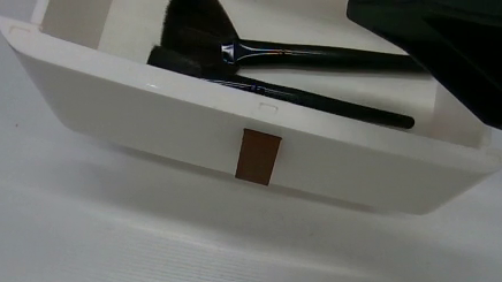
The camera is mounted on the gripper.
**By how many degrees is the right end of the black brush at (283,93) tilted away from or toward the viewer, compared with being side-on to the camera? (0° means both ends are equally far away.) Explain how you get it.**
Ends: right (413,126); left (148,59)
Axis, left to right (right, down, forward): [0.98, 0.21, 0.01]
Result: 4° away.

